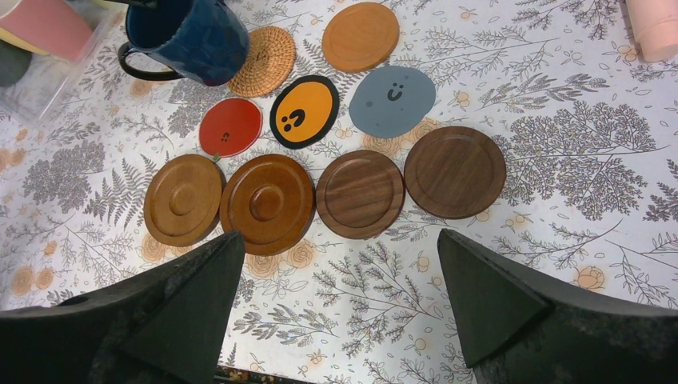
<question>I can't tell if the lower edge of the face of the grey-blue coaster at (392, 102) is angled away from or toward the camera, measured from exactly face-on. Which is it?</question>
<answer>toward the camera</answer>
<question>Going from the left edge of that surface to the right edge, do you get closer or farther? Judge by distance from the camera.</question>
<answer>closer</answer>
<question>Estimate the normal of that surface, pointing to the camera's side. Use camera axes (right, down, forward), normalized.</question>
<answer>x=-0.31, y=-0.27, z=-0.91</answer>
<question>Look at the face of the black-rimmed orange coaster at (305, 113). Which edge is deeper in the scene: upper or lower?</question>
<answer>the upper edge</answer>
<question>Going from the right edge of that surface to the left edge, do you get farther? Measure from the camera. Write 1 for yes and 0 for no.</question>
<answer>1</answer>
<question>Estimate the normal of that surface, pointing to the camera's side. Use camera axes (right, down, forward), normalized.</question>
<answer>x=-0.30, y=-0.28, z=-0.91</answer>
